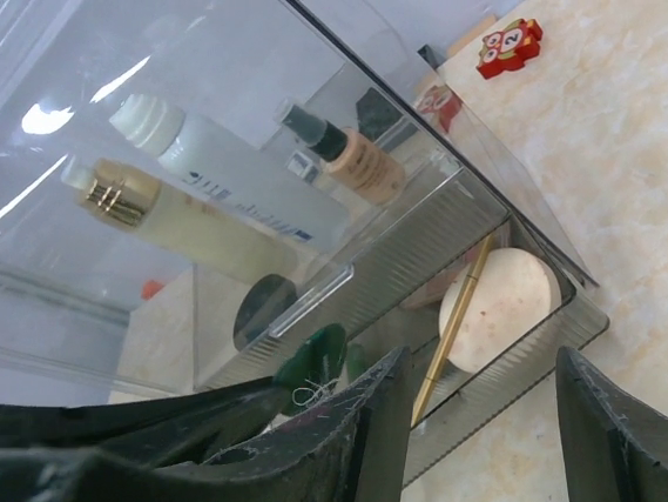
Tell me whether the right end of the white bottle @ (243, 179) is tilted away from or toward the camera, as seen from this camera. away from the camera
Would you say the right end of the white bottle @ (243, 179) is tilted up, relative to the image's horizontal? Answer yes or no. no
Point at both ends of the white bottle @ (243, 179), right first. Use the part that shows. (345, 238) and (118, 106)
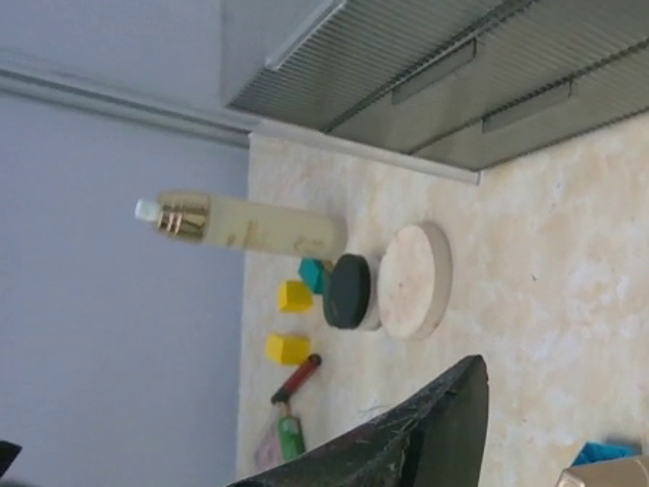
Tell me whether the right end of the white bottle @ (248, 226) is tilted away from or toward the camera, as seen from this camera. away from the camera
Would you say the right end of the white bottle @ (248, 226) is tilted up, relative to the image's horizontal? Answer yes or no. no
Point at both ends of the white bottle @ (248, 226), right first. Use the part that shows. (345, 242) and (136, 207)
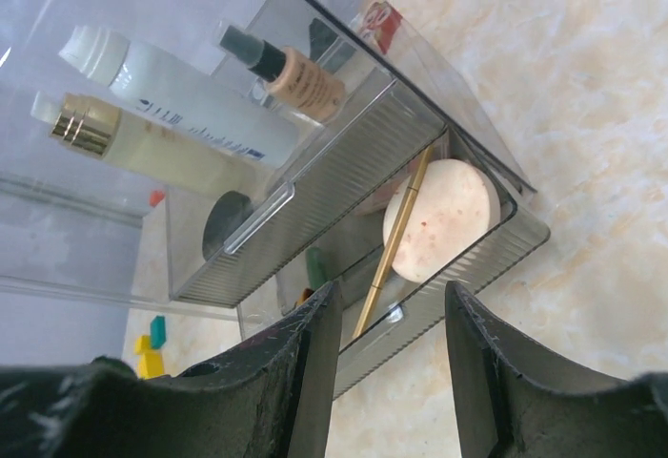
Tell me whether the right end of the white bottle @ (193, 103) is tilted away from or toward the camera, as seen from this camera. away from the camera
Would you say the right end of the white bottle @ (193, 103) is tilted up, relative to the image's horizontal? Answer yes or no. no
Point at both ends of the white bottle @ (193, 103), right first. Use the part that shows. (291, 153) and (65, 38)
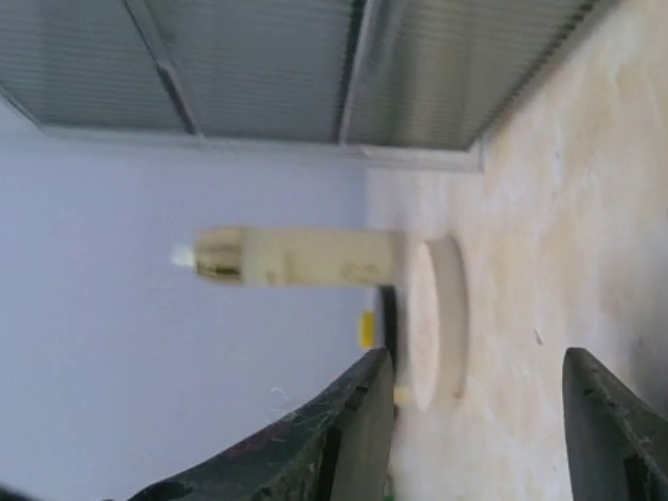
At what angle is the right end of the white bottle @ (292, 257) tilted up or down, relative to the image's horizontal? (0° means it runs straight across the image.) down by 1 degree
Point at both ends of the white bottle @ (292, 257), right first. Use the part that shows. (400, 259) and (173, 256)
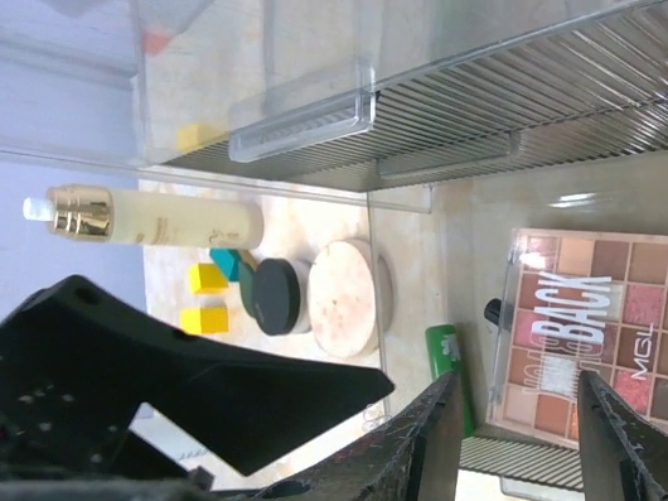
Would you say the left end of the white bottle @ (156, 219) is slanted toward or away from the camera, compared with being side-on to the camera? toward the camera
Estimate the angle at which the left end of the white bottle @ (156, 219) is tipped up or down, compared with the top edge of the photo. up by 5 degrees
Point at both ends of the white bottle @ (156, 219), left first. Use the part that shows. (24, 207) and (262, 229)
